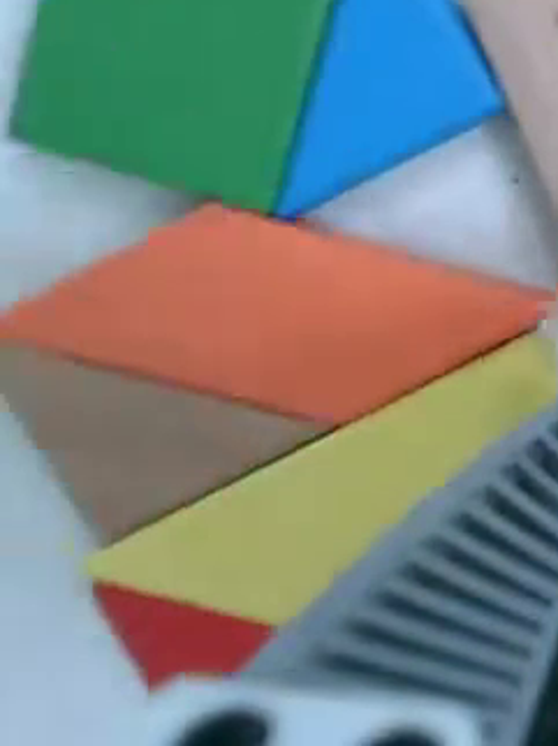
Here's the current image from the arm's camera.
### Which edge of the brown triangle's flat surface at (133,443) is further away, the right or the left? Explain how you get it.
Normal (right, down, forward): (-0.34, 0.30, -0.89)
Result: left

